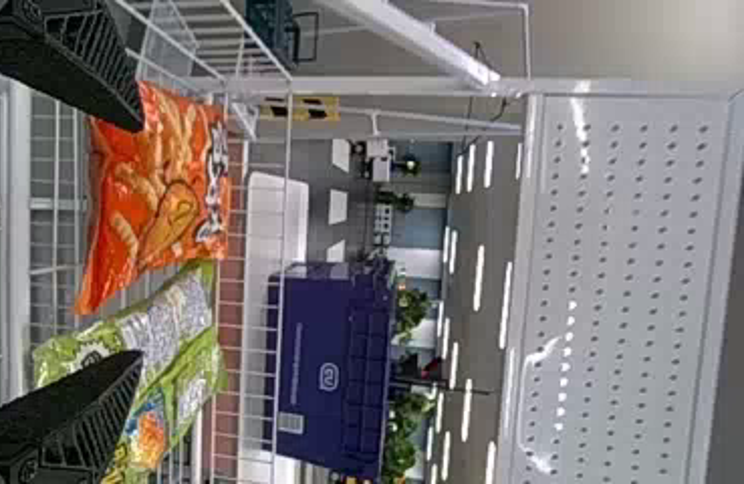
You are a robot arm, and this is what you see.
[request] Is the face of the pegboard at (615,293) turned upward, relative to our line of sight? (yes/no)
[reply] No
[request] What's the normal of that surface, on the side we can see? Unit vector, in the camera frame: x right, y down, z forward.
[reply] x=-0.05, y=0.08, z=-1.00
